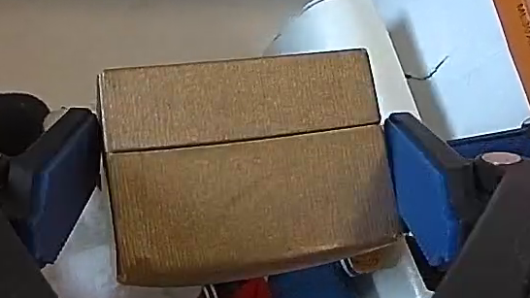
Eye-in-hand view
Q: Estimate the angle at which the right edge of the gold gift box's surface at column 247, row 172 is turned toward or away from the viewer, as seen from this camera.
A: Away from the viewer by 7°
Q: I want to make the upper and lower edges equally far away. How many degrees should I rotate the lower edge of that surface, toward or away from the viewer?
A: Turn it away from the viewer by 3°
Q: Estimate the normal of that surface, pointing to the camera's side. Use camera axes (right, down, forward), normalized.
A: x=0.15, y=-0.08, z=-0.99
